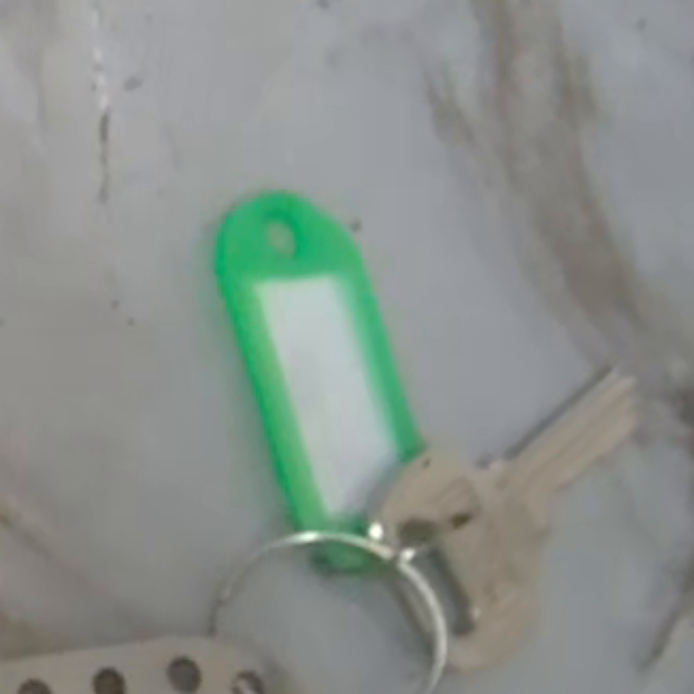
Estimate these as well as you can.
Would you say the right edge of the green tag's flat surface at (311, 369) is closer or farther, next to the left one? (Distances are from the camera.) Farther
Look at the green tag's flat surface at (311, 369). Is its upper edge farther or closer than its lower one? Farther
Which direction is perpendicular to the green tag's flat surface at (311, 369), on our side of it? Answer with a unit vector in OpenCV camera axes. x=0.69, y=-0.25, z=-0.68
